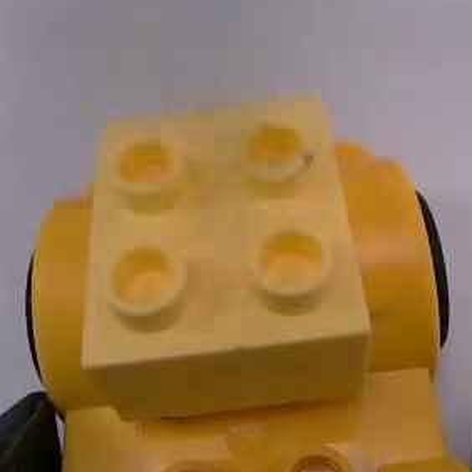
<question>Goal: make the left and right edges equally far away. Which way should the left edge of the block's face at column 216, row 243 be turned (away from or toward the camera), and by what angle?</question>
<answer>turn it 10° toward the camera</answer>
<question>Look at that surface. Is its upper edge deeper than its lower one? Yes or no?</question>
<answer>yes</answer>
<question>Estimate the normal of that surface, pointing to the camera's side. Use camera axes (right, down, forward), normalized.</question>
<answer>(-0.13, -0.48, -0.87)</answer>
